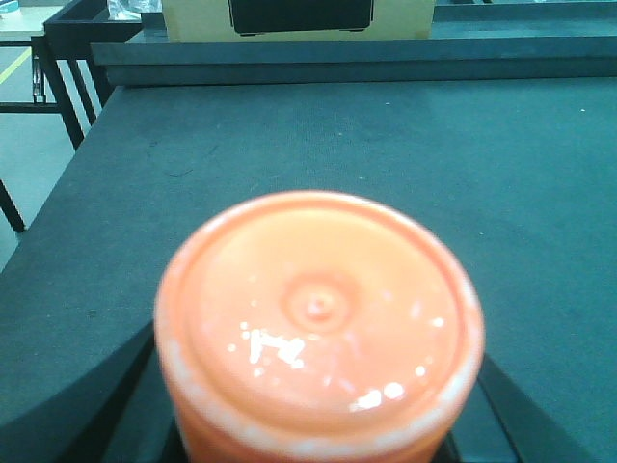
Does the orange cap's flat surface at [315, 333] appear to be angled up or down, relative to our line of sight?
up
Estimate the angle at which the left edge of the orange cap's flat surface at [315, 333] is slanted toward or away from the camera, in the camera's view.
toward by 3°
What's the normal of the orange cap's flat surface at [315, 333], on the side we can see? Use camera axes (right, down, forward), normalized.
x=0.03, y=-0.67, z=-0.74
